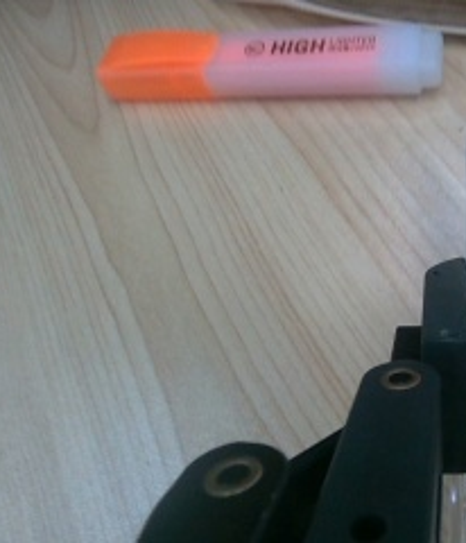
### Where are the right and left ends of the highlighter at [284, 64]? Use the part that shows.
[443, 56] and [97, 72]

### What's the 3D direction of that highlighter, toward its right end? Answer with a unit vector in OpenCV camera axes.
(0.88, 0.00, -0.48)

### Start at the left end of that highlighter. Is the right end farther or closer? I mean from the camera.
closer

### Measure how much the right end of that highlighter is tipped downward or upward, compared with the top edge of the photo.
3 deg up

